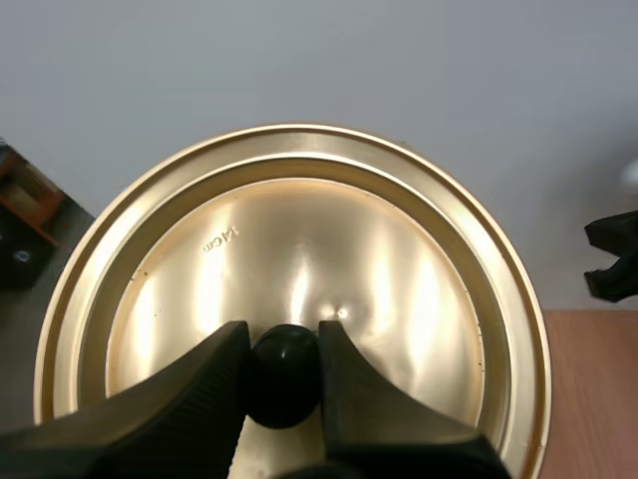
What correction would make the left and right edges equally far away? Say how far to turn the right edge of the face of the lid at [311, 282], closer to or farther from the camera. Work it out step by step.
Normal (right, down, forward): [-0.04, -0.20, -0.98]
Result: turn it 3 deg farther from the camera
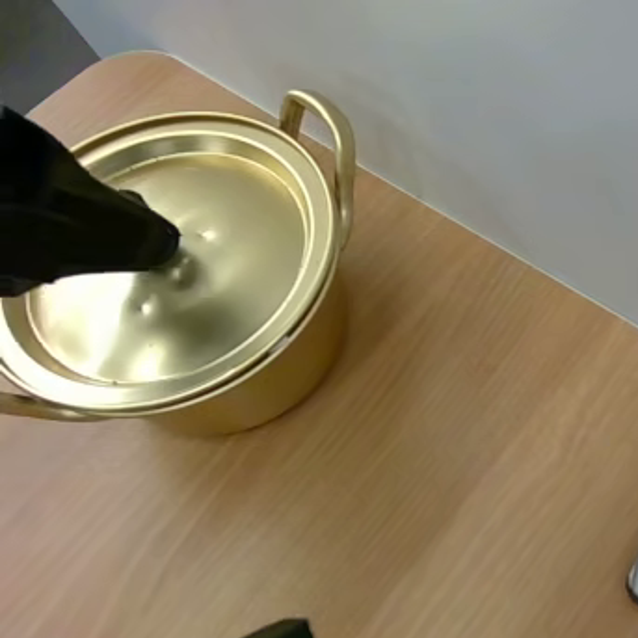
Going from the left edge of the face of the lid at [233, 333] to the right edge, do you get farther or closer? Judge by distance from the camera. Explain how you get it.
Normal (right, down, forward): [-0.33, -0.54, -0.77]
Result: closer
